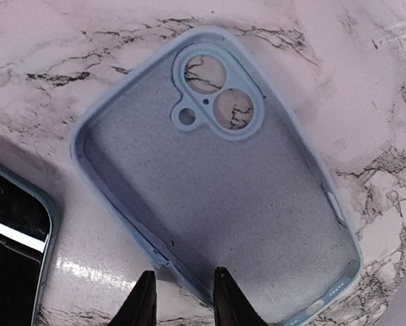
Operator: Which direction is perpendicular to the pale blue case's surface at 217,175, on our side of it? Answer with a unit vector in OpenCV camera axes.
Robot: x=0.16, y=0.15, z=-0.98
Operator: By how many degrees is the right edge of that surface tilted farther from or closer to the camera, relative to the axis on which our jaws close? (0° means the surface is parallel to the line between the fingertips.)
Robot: 4 deg farther from the camera
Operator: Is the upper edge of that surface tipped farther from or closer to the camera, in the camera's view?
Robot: closer to the camera
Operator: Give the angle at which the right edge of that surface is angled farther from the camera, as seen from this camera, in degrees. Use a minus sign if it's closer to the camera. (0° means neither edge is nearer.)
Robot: 13
